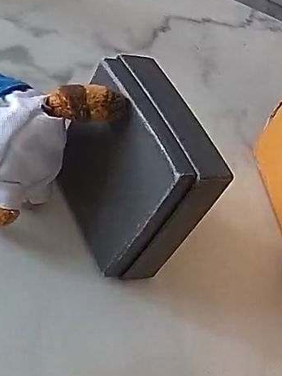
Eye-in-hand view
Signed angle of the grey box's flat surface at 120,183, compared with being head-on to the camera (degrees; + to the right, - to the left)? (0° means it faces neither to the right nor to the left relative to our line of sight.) -51
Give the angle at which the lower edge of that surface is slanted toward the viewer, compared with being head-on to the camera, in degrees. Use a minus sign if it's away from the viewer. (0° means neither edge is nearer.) -4
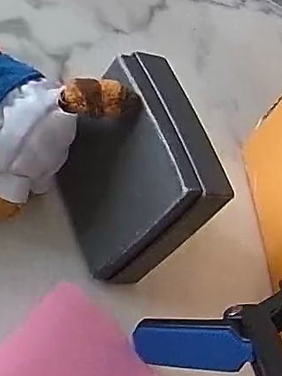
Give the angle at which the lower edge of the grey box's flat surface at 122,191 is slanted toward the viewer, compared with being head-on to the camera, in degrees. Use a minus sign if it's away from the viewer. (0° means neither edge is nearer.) 0
